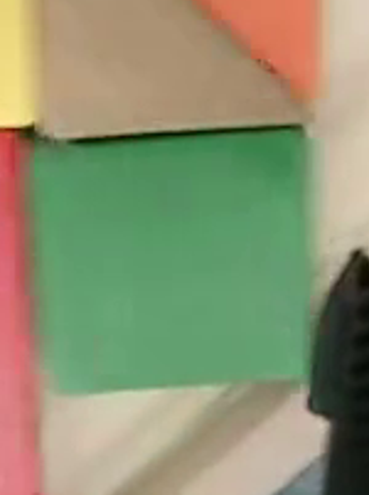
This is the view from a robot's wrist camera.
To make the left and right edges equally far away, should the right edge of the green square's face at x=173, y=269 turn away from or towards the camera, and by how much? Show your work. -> Normal (right, down, forward): x=0.09, y=0.44, z=-0.89
Result: Turn it 5 deg towards the camera
